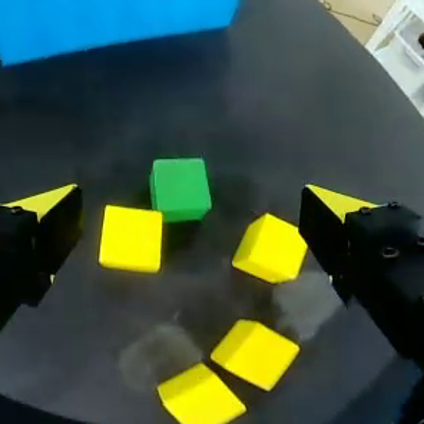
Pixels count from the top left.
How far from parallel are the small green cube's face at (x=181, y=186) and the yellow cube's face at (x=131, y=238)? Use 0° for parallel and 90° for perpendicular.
3 deg
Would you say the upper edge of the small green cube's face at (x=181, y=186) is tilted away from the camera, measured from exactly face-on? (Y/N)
Y
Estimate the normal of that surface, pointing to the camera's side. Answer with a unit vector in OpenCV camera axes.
(0.21, -0.24, -0.95)
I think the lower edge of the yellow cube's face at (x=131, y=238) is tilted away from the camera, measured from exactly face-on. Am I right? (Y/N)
N
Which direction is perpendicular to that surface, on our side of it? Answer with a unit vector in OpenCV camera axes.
(0.19, -0.27, -0.94)
